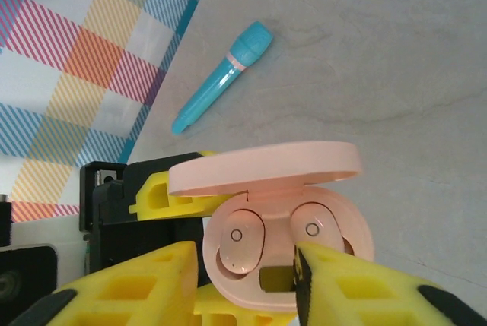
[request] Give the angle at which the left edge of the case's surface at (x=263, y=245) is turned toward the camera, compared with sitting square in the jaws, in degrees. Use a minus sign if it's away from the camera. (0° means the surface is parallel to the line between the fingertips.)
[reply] -18
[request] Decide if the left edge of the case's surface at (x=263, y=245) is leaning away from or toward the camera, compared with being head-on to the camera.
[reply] Away from the camera
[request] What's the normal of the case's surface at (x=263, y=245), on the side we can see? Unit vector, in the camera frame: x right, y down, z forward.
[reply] (-0.31, -0.12, -0.94)
